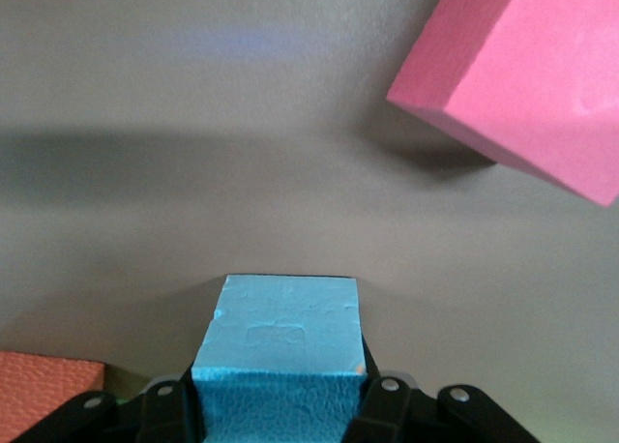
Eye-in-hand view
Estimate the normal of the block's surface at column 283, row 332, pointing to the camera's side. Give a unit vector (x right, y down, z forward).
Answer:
[0.07, -0.92, -0.37]
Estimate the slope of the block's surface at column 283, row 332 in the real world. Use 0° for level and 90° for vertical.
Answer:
88 degrees
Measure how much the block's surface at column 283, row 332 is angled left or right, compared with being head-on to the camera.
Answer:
right by 3 degrees
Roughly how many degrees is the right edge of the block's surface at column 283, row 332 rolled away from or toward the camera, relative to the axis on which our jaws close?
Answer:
away by 5 degrees
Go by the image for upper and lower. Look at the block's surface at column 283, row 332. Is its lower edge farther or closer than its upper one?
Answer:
closer
